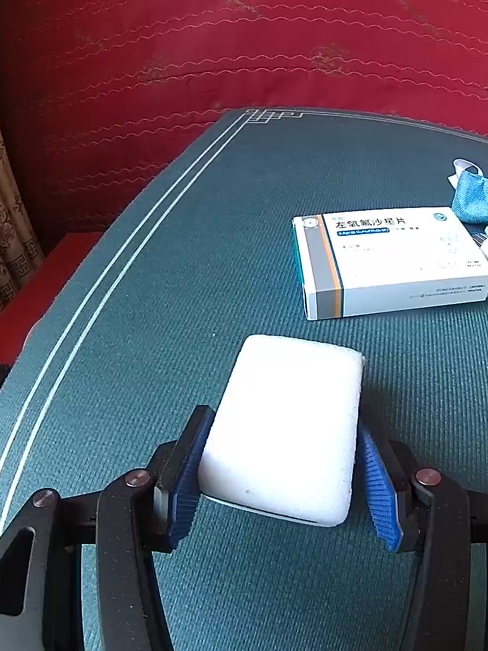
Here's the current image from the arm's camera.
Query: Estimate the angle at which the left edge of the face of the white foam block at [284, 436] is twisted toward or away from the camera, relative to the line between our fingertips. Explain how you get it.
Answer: Normal (right, down, forward): (-0.06, -0.63, -0.78)
Line between the fingertips: (0.99, 0.01, -0.11)
Result: toward by 1 degree
